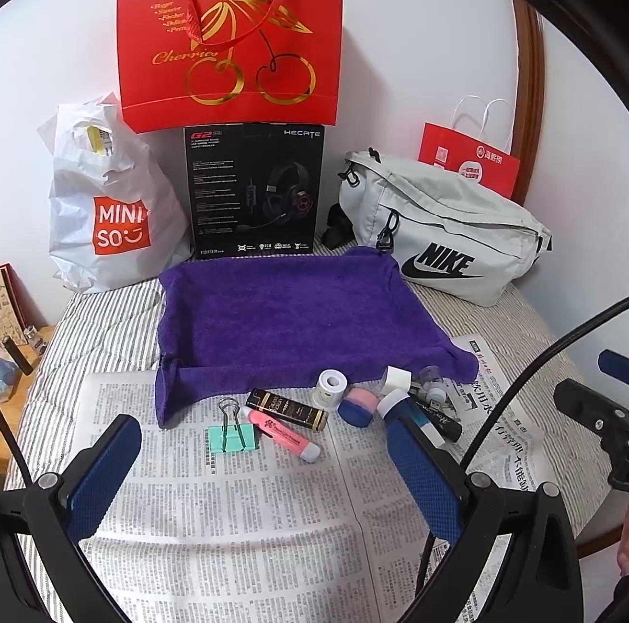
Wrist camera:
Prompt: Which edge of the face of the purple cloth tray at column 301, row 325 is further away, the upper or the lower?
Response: upper

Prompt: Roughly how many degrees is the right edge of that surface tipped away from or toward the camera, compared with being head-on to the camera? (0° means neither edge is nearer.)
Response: 8 deg away

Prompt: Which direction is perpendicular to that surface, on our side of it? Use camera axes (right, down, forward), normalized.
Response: (0.12, -0.75, -0.65)

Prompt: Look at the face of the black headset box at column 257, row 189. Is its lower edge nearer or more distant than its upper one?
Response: more distant

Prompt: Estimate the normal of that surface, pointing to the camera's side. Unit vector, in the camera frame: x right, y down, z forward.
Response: (0.25, 0.65, -0.71)

